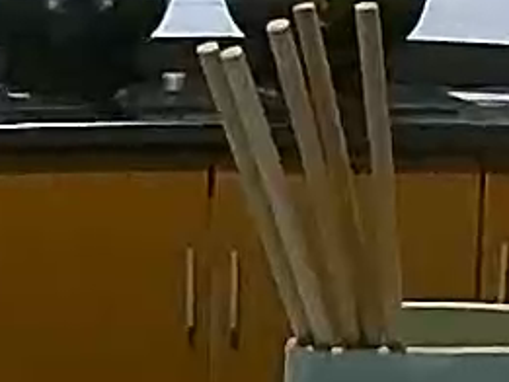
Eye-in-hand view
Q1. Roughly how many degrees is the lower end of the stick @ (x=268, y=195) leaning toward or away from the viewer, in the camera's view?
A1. Away by 33°

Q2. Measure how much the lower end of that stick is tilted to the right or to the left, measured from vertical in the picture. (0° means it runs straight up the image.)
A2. Right by 18°

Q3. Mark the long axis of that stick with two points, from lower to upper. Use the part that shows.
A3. (x=315, y=346) and (x=218, y=46)

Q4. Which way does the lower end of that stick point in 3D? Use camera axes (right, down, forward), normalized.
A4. x=0.26, y=0.81, z=0.53

